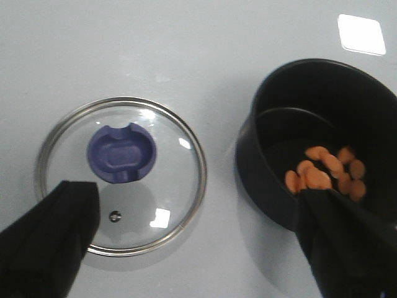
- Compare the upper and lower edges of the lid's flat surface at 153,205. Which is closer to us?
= the lower edge
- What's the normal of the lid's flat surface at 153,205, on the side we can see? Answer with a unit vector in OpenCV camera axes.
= [0.15, -0.38, -0.91]
